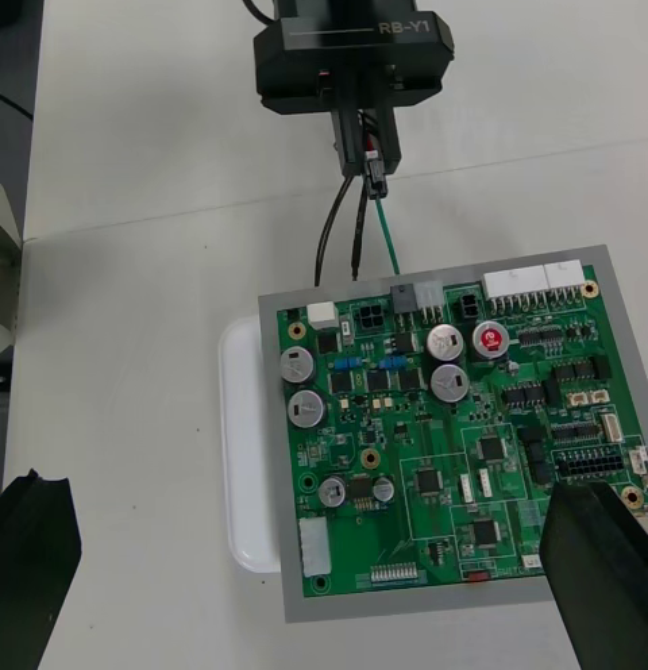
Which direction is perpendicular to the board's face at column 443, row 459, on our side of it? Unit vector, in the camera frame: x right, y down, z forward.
[-0.13, -0.15, -0.98]
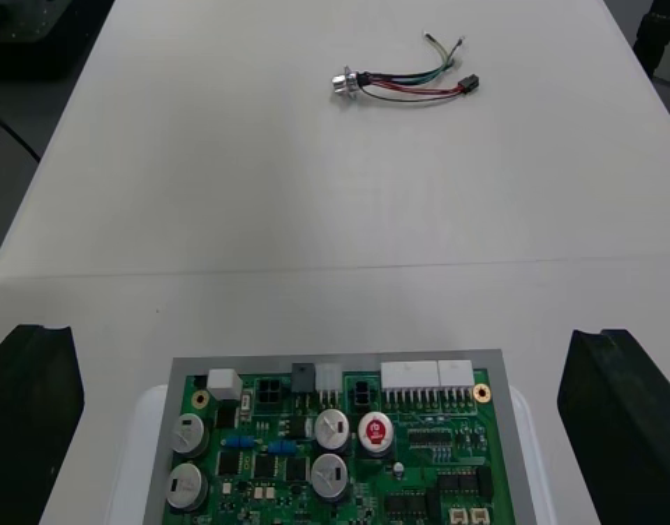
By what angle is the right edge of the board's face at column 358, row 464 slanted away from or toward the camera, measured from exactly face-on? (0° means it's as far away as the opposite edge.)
3° toward the camera
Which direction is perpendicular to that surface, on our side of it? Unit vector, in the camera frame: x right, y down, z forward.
[-0.08, -0.42, -0.90]
